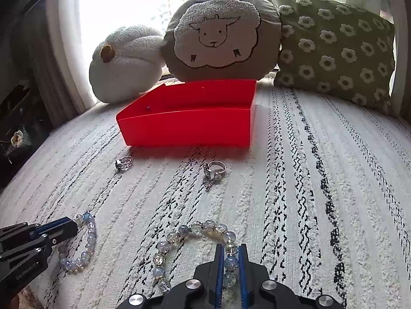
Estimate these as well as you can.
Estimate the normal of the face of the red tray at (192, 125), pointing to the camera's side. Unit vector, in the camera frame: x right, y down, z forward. [-0.25, 0.60, -0.76]
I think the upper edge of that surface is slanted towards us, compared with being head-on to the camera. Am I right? Yes.
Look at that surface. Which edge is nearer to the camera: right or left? Right.
